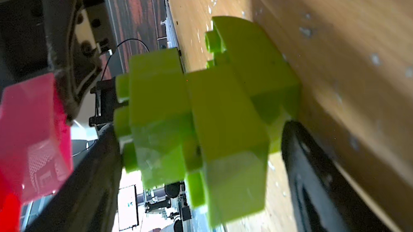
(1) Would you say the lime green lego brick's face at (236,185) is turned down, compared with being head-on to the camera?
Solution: yes
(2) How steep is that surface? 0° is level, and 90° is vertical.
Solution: 89°
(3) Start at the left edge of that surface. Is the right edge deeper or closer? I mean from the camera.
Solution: deeper
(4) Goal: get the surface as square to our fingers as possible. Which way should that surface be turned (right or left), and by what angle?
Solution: turn it 13° left
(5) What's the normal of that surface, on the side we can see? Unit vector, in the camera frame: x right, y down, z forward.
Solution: x=0.24, y=0.73, z=-0.64
